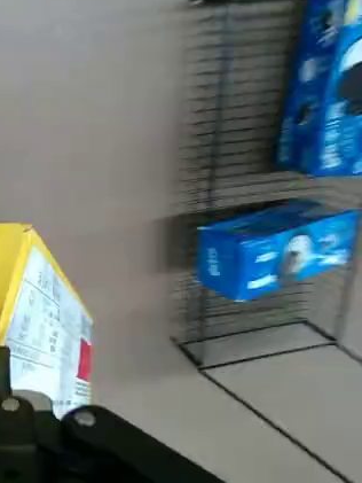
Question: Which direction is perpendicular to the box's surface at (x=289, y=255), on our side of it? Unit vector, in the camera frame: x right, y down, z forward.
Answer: [0.69, 0.28, -0.67]

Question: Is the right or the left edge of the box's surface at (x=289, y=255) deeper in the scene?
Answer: Right

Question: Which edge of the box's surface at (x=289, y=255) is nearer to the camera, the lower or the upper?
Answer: Upper

